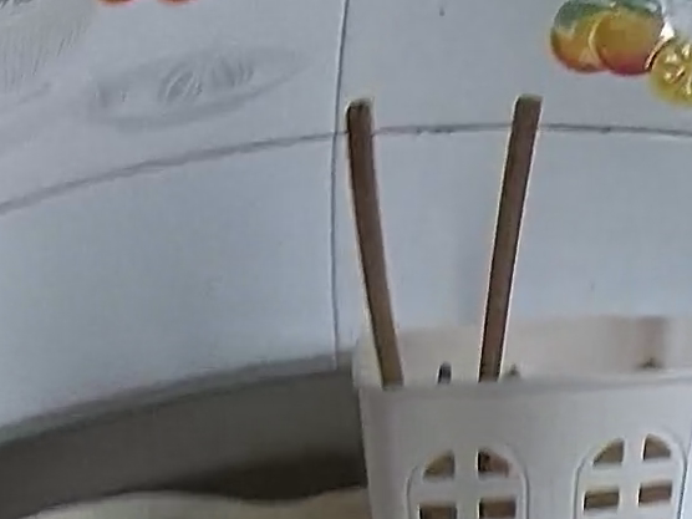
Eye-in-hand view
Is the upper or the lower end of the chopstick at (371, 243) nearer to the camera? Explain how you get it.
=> Ends: upper (357, 99); lower (393, 387)
Axis, lower to upper (right, down, forward): (-0.18, -0.83, -0.53)
Result: The upper end.
